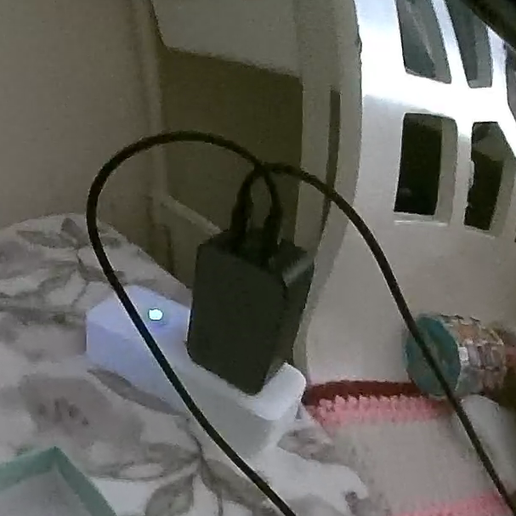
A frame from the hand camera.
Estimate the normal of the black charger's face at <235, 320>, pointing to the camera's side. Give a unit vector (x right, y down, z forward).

x=-0.37, y=0.34, z=-0.86

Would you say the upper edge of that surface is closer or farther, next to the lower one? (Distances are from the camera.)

Closer

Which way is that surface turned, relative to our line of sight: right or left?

Left

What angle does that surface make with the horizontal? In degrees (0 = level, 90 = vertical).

88°

